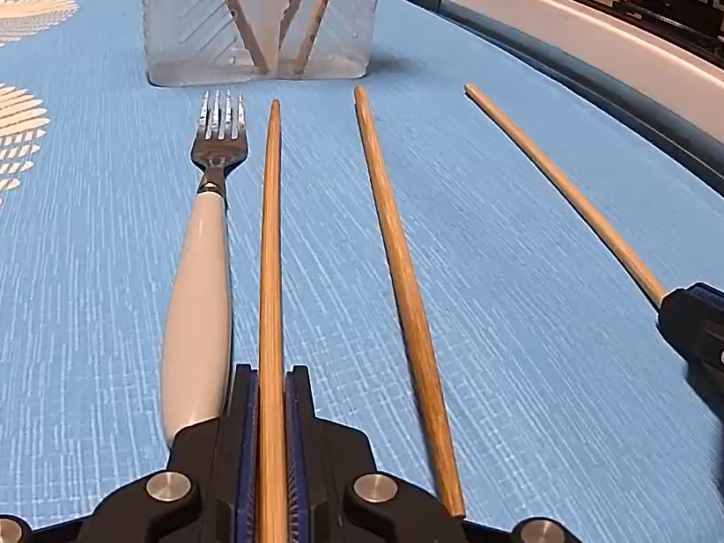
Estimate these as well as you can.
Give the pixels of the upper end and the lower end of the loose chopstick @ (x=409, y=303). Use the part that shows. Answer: (x=353, y=88) and (x=452, y=520)
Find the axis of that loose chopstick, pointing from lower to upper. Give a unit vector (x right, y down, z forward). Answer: [-0.09, -0.63, 0.77]
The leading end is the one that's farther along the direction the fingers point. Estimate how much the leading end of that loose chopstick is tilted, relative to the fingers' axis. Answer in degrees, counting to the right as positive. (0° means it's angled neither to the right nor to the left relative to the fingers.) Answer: 3
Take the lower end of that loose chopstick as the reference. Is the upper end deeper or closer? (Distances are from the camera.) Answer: Deeper.
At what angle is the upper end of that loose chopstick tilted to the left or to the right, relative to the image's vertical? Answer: To the left by 13 degrees.
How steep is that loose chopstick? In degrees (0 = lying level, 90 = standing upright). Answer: 1 degree.
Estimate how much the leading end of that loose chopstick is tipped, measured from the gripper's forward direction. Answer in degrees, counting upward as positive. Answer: 21
